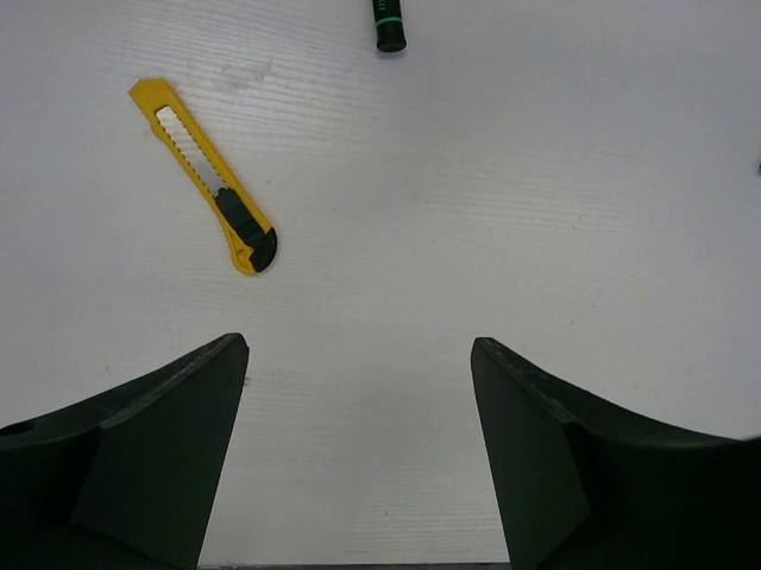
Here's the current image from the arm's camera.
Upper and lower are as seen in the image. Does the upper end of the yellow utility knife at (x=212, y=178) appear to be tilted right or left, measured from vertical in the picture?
Left
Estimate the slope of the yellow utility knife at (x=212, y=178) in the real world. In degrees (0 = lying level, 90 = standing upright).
4 degrees
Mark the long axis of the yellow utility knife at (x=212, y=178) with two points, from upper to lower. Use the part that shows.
(x=141, y=79) and (x=272, y=263)
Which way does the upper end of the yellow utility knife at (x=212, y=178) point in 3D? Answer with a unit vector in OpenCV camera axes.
[-0.56, -0.82, -0.12]
